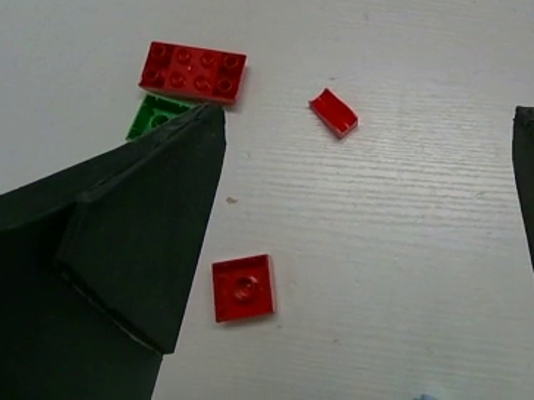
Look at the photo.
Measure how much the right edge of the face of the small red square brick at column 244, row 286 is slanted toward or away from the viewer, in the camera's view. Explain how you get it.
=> Normal (right, down, forward): x=0.06, y=-0.13, z=-0.99
Result: away from the viewer by 2°
